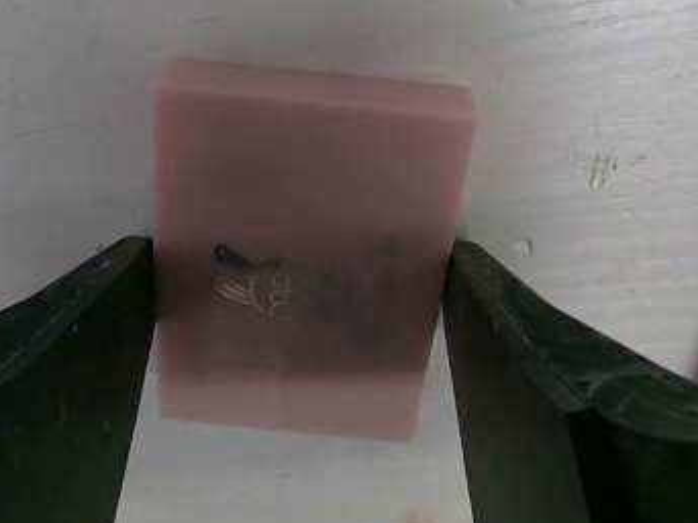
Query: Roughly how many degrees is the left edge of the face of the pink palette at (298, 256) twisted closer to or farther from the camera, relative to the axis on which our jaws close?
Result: 3 degrees farther
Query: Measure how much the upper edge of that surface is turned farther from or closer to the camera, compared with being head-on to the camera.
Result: 36 degrees closer
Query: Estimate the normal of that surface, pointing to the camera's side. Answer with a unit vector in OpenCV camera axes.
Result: x=-0.03, y=0.59, z=-0.81
